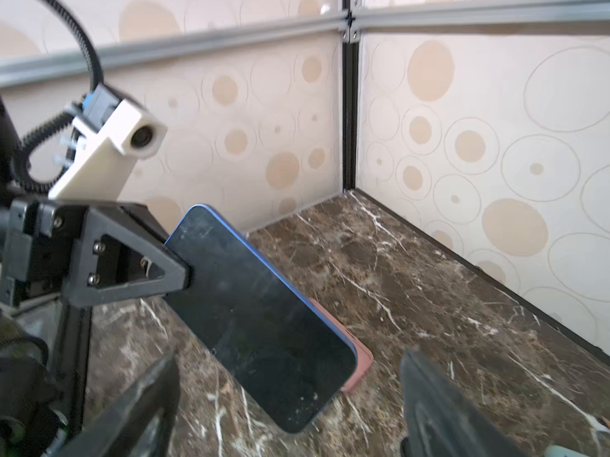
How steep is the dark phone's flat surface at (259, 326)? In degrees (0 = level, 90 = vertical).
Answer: 54 deg
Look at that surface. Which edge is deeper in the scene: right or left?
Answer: left
